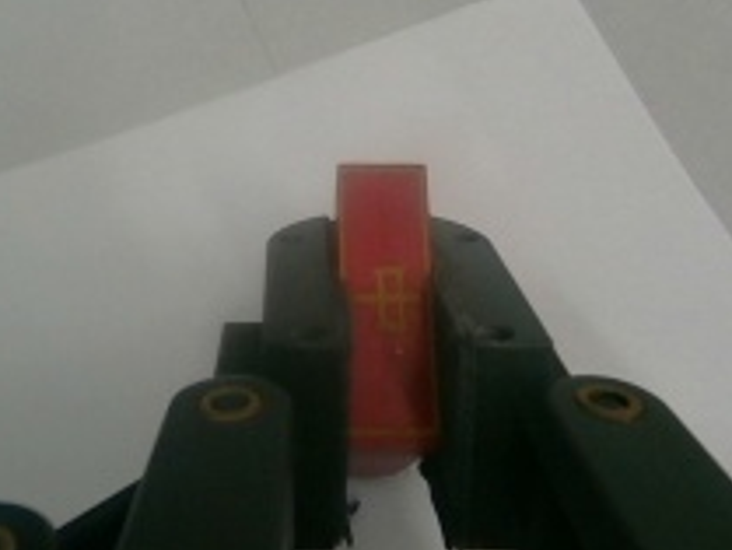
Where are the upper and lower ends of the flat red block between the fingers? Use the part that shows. 380,164 and 399,474
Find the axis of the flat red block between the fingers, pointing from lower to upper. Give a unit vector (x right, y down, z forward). (-0.04, -0.94, 0.33)
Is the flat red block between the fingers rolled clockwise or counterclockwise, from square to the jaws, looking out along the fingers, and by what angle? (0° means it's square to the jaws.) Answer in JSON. {"direction": "counterclockwise", "degrees": 1}
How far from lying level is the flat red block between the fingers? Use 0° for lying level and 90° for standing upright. 1°
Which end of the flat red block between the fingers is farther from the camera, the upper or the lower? upper
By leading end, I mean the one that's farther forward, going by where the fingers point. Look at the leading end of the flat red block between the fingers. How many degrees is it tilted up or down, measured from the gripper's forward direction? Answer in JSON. {"direction": "up", "degrees": 50}
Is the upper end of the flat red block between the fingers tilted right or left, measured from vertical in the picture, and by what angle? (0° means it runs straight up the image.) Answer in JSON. {"direction": "left", "degrees": 3}
